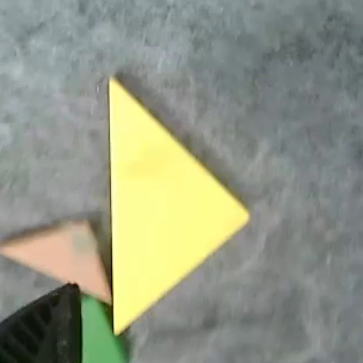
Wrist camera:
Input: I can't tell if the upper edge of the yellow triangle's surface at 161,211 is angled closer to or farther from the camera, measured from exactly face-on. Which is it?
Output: Closer to the camera.
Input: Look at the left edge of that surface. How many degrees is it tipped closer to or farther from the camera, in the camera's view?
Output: 6° closer to the camera.
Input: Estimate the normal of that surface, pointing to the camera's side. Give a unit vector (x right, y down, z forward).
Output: [0.13, 0.26, -0.96]
